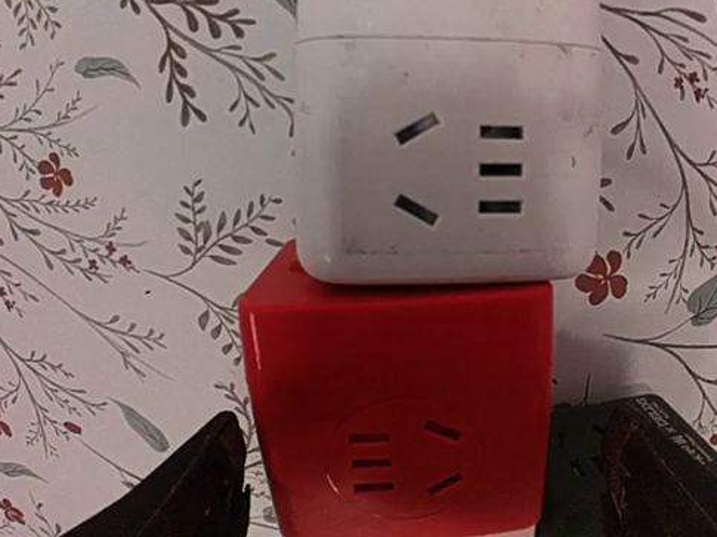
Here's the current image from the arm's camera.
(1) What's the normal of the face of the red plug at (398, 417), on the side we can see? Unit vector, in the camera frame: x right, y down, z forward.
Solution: x=-0.04, y=0.27, z=-0.96
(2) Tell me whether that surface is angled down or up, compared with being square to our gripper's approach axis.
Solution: Up.
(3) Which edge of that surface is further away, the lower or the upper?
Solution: Lower.
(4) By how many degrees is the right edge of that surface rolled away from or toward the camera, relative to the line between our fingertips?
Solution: 4° away.
